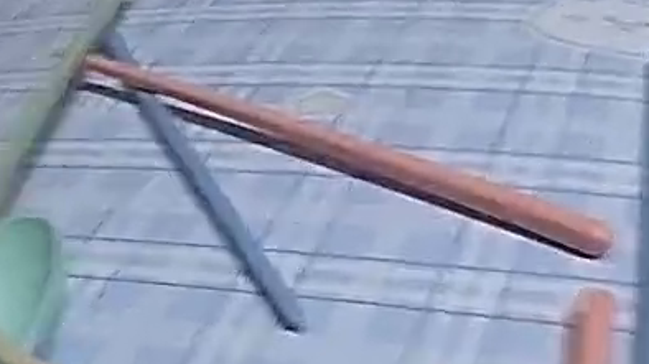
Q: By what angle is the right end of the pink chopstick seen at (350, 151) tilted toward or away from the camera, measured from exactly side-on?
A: 42 deg toward
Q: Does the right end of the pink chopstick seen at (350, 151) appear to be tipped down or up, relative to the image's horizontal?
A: Down
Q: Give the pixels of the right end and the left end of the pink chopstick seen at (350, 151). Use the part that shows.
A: (610, 251) and (87, 62)
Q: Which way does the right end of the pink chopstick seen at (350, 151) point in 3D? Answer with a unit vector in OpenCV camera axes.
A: x=0.72, y=0.29, z=-0.63
